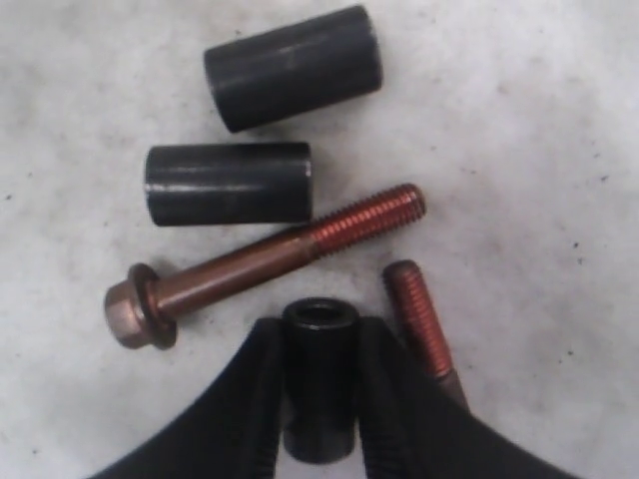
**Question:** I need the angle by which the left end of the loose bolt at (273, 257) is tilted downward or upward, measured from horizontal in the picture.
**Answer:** Down by 22°.

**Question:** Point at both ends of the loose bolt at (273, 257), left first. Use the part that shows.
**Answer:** (108, 325) and (423, 196)

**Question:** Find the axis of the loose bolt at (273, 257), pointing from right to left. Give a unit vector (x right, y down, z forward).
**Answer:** (-0.93, 0.38, -0.03)

